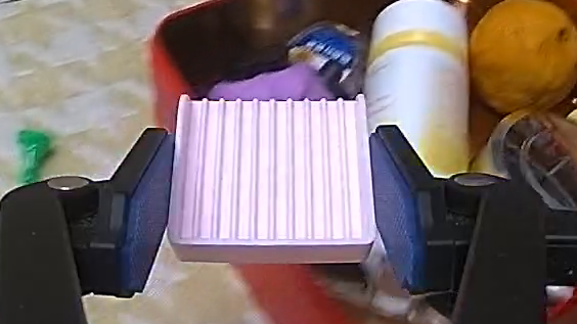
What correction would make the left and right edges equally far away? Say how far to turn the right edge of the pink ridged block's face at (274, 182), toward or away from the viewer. Turn it away from the viewer by 1 degree.
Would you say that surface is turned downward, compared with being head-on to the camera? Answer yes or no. No.
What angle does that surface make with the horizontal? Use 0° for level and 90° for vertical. 7 degrees.
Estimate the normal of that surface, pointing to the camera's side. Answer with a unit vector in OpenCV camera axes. x=-0.01, y=-0.51, z=-0.86
